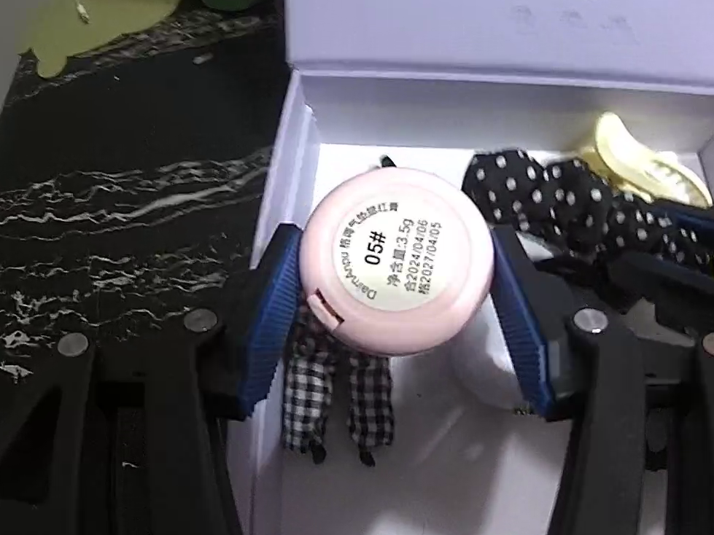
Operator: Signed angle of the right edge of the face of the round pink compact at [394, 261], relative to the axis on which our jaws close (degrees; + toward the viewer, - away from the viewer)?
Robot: -1
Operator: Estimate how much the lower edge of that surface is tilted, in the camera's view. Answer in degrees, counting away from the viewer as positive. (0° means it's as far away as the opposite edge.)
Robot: -14
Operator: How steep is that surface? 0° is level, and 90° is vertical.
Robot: 4°
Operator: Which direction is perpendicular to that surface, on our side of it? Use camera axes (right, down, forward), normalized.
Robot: (-0.05, -0.23, -0.97)
